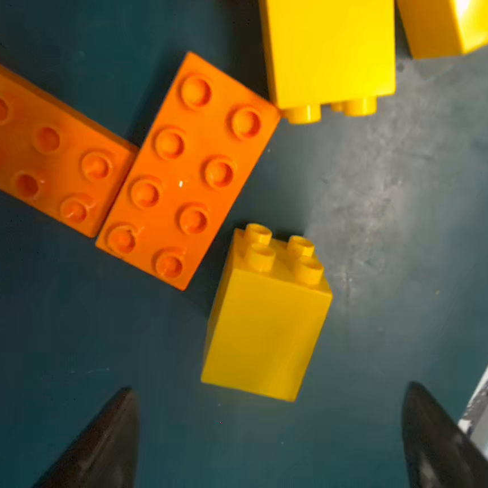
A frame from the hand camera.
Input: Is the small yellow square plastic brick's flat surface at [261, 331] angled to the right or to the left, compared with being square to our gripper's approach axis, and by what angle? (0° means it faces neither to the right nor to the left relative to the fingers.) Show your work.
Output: Normal (right, down, forward): (0.03, 0.42, -0.90)
Fingers: (0.04, -0.59, 0.81)
Result: right by 5 degrees
